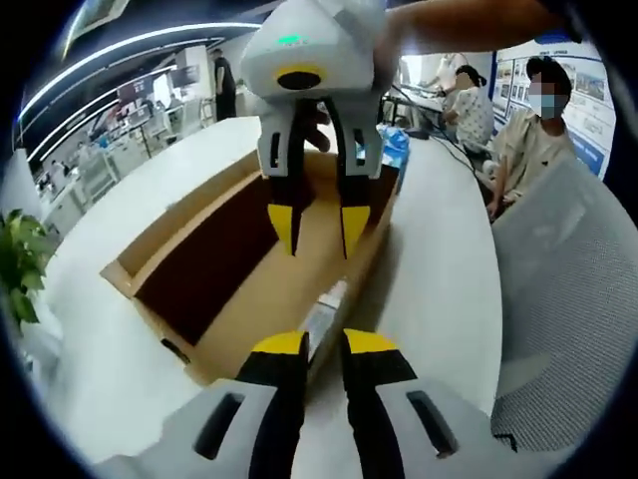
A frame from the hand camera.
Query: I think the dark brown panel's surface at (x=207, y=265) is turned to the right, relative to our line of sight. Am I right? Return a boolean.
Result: True
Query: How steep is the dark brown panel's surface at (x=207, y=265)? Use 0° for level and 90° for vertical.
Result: 83°
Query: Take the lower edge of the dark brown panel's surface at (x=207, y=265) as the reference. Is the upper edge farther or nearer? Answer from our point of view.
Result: Nearer
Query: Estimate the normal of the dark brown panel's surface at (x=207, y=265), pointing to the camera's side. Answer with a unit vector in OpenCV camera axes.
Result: [0.90, 0.19, -0.40]
